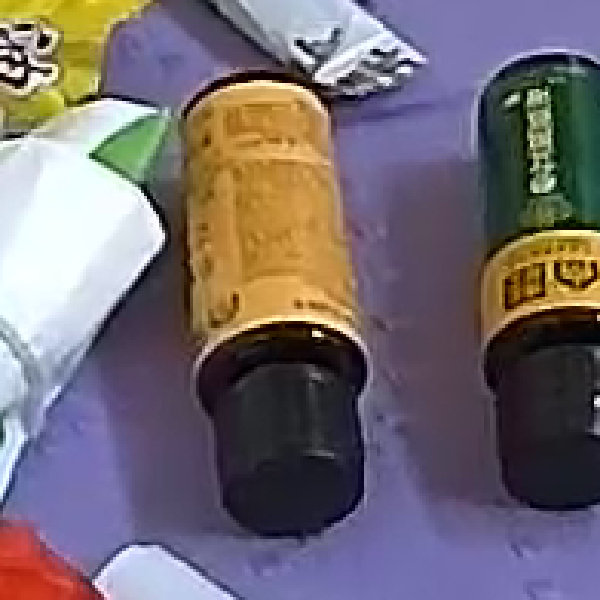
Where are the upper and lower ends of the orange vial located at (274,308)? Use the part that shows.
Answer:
(250,77) and (295,538)
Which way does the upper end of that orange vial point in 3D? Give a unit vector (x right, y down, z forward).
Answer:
(-0.10, -0.83, 0.56)
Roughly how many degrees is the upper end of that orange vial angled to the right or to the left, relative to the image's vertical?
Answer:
6° to the left.
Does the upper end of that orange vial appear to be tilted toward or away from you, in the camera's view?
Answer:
Away from me.
